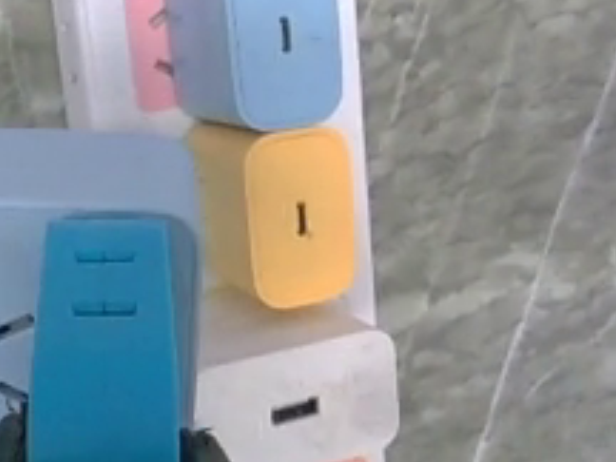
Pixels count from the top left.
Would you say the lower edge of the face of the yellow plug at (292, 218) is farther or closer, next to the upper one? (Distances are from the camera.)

farther

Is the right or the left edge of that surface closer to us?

the left edge

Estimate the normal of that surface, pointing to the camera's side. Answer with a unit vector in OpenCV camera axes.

(0.45, 0.15, -0.88)

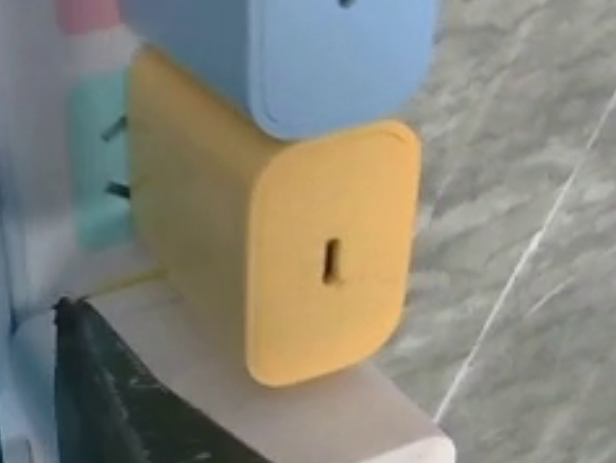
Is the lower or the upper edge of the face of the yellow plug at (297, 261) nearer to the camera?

the upper edge

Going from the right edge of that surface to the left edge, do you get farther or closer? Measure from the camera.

closer

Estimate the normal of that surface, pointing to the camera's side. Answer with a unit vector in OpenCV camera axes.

(0.53, 0.48, -0.70)

